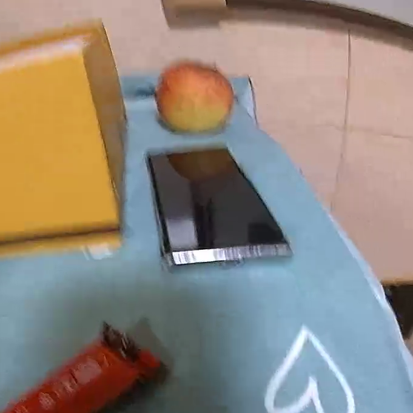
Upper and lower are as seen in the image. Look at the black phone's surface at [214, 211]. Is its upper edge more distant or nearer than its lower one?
More distant.

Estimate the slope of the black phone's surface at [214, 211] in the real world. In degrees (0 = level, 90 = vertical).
1°.

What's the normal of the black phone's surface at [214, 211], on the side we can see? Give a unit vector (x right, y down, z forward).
x=-0.02, y=-0.86, z=-0.51

